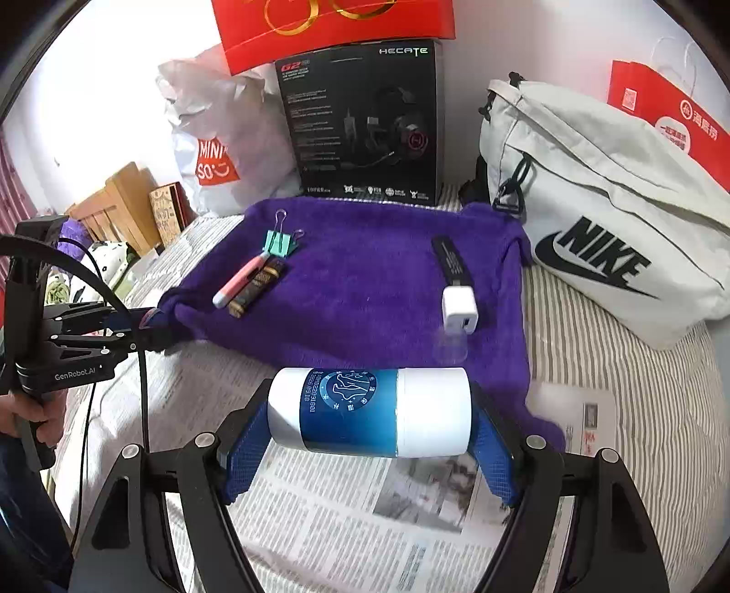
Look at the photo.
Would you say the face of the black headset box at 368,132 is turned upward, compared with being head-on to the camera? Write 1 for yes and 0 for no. 0
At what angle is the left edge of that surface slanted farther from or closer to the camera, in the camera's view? 19° farther from the camera
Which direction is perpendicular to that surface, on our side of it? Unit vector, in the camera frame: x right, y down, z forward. x=-0.33, y=0.73, z=-0.60
